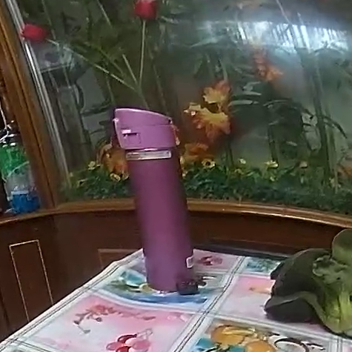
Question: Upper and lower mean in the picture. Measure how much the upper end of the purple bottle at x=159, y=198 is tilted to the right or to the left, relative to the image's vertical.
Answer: To the left by 10 degrees.

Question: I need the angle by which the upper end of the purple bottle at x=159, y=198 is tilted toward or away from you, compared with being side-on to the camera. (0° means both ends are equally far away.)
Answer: Toward me by 8 degrees.

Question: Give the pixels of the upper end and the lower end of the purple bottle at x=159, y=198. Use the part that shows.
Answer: x=140, y=106 and x=171, y=292

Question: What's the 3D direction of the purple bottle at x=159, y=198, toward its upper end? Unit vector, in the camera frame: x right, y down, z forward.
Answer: [-0.10, -0.99, -0.09]

